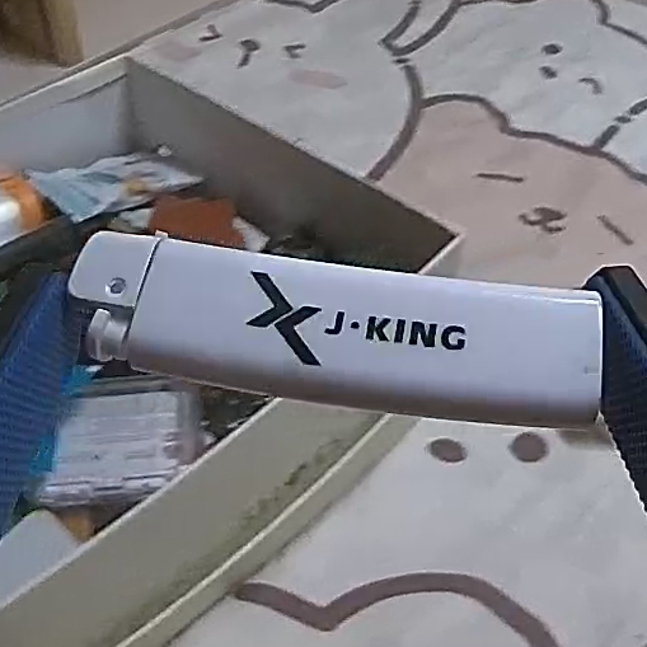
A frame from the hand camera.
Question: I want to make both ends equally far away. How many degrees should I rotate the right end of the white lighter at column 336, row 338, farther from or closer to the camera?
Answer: turn it farther from the camera by 3 degrees

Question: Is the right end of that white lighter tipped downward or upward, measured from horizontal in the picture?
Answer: downward

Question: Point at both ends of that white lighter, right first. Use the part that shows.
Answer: column 606, row 370 and column 68, row 283

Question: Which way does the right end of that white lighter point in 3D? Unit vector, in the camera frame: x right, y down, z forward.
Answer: [0.98, 0.17, -0.07]

